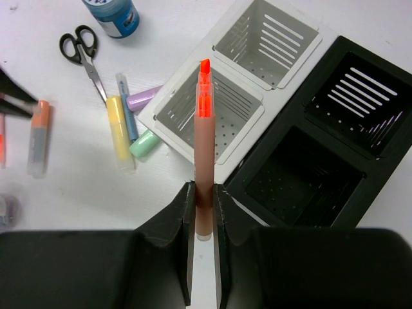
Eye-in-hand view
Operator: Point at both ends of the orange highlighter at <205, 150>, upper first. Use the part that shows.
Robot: <206, 59> and <204, 240>
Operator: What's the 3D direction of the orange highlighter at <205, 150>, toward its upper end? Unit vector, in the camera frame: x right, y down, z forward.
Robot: [0.01, -0.94, -0.35]
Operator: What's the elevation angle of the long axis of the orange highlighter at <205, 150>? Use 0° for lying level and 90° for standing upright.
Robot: 31 degrees.
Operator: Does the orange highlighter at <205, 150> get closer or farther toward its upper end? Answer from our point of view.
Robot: Closer.
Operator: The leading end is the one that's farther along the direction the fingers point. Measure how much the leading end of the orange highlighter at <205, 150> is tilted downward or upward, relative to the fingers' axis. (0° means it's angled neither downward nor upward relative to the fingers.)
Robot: Up by 61 degrees.
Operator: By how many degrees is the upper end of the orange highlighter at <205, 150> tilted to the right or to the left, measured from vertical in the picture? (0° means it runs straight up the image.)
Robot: Right by 1 degree.
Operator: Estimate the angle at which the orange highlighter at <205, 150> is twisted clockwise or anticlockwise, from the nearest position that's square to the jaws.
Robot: Clockwise by 1 degree.
